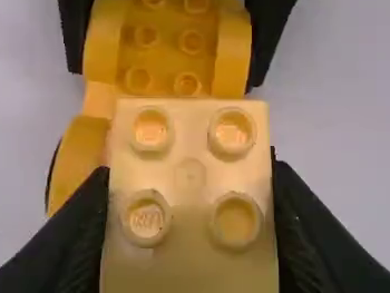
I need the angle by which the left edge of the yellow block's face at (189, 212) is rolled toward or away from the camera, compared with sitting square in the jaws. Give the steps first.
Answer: Normal (right, down, forward): x=0.00, y=-0.13, z=-0.99
Line between the fingertips: x=1.00, y=-0.01, z=0.01
Result: 0 deg
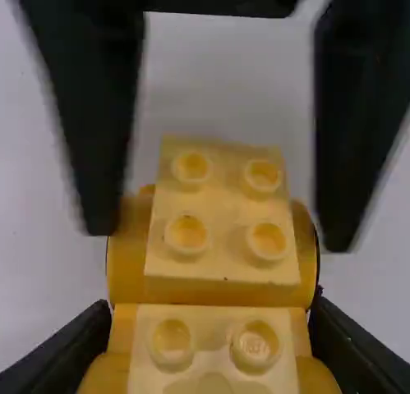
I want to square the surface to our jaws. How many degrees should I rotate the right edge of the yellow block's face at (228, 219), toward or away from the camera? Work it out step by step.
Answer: Normal (right, down, forward): x=0.01, y=-0.53, z=-0.85
Line between the fingertips: x=1.00, y=-0.01, z=-0.02
Result: turn it 2 deg toward the camera
